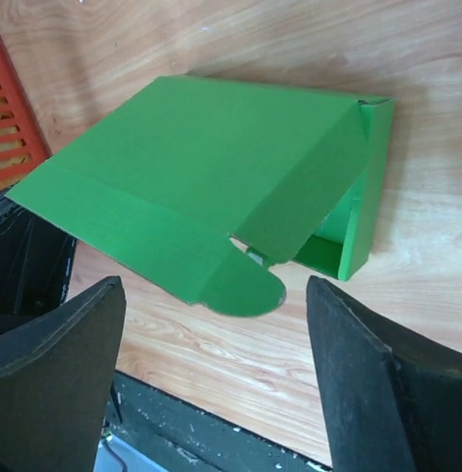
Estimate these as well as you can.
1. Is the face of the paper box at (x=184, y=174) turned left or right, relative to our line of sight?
Left
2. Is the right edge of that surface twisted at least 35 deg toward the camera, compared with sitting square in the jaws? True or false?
False
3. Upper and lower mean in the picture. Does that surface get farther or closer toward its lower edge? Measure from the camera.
Closer
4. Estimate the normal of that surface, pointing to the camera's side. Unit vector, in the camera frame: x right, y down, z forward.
[-0.25, -0.67, -0.70]
